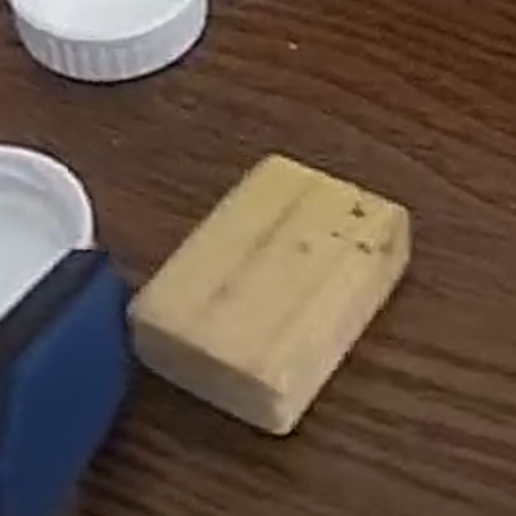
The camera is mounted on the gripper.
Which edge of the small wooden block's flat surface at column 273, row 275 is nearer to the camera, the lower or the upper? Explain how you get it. Normal (right, down, forward): (-0.01, -0.63, -0.77)
Result: Lower.
